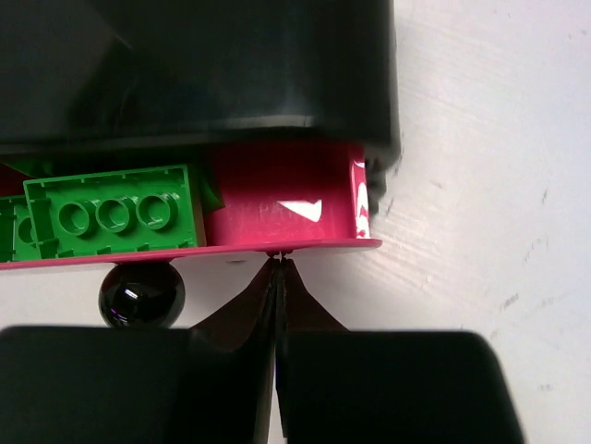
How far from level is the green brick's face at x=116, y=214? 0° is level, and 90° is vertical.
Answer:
13 deg.
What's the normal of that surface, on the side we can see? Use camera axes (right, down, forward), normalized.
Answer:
x=-0.03, y=0.05, z=-1.00
